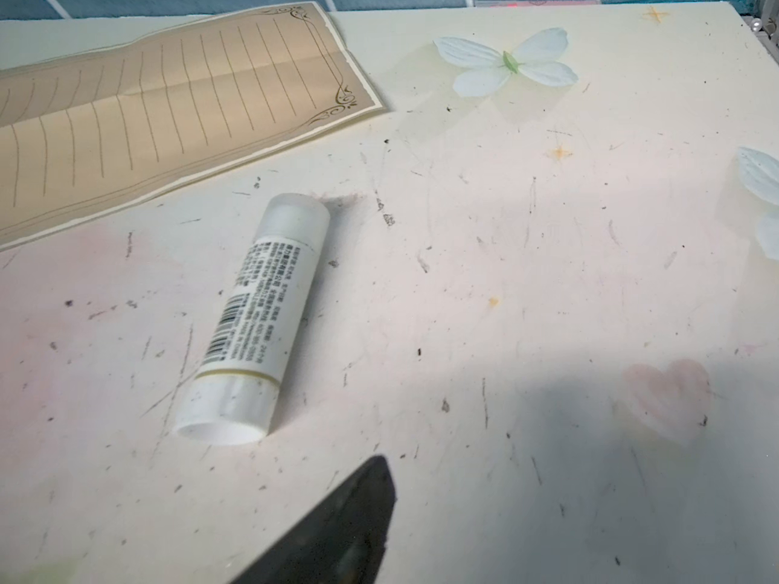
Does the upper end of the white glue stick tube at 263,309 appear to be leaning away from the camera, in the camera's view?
yes
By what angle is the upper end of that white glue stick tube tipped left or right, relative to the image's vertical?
right by 19 degrees
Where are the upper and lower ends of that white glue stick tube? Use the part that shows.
304,195 and 216,444
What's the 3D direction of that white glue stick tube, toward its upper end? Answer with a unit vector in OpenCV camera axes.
(0.11, -0.85, 0.52)
